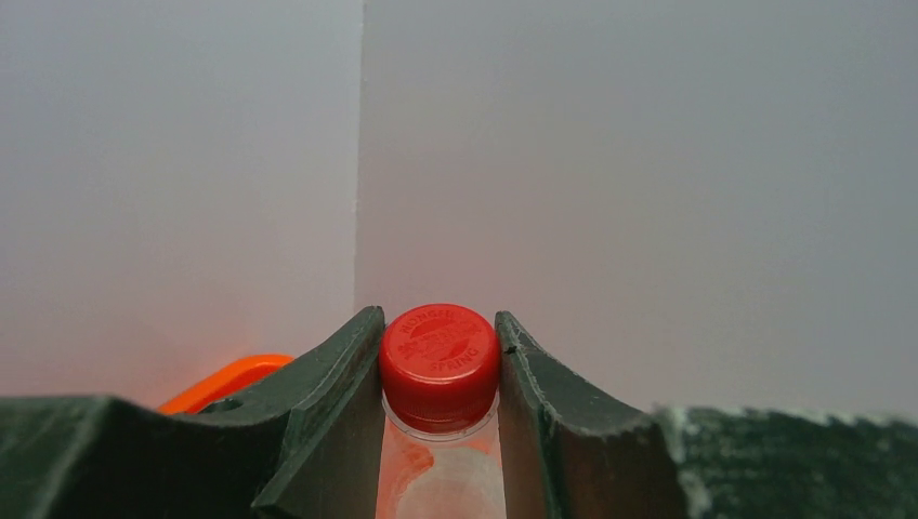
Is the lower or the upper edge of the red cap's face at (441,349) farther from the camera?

Upper

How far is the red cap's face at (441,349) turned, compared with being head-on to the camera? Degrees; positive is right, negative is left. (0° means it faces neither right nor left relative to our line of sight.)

-4

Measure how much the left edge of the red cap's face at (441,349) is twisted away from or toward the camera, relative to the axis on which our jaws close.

1 degree away

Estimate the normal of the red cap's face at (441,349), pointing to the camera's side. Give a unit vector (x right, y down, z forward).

[-0.02, -0.76, -0.65]

